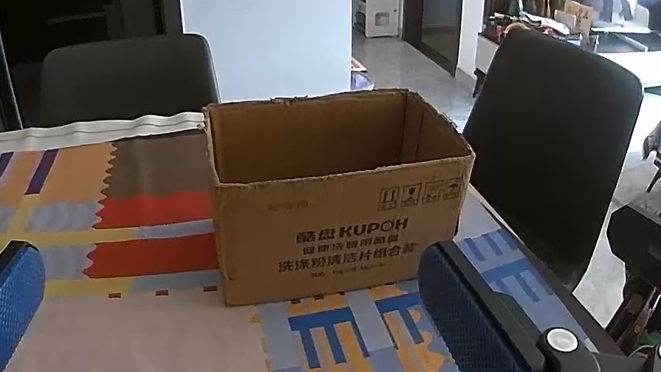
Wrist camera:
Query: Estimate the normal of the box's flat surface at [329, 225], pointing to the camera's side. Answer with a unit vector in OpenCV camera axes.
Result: (0.25, 0.59, -0.77)
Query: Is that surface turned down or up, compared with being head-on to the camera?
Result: down
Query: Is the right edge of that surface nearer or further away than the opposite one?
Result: further away
